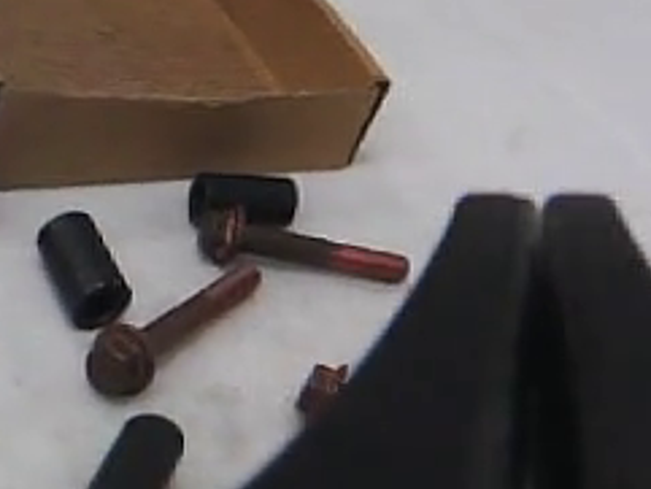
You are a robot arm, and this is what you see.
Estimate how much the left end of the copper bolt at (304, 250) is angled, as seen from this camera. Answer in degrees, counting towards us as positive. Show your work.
Ends: left (199, 227); right (408, 272)
Axis, right to left (right, down, forward): [-0.91, -0.21, -0.36]
Result: 21
